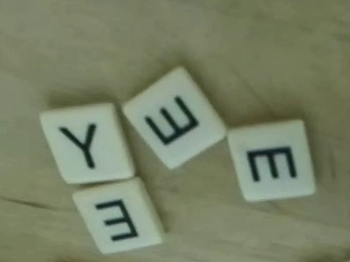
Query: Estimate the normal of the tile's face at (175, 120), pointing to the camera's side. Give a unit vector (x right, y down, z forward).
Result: x=-0.32, y=0.32, z=-0.89
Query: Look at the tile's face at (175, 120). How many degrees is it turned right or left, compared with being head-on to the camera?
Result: 20 degrees left
